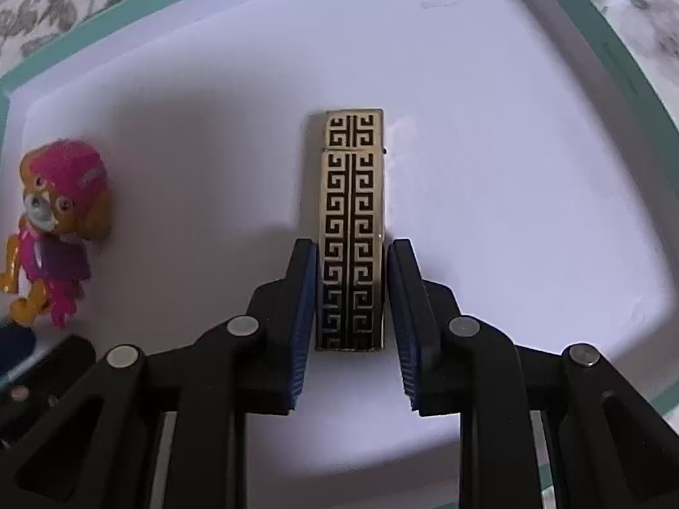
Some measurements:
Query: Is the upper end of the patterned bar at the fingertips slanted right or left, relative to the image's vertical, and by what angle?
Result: Right by 1 degree
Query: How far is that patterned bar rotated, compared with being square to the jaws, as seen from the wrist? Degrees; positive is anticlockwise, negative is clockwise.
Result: -1
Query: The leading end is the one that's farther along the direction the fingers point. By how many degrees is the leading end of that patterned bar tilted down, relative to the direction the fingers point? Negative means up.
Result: -53
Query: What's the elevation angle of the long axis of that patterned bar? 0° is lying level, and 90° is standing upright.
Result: 2 degrees
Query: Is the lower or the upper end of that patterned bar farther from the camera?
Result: The upper end
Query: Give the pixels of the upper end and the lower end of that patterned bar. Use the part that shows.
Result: column 352, row 108 and column 350, row 350
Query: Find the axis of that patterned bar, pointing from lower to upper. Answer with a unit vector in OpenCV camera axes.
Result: x=0.02, y=-0.99, z=0.11
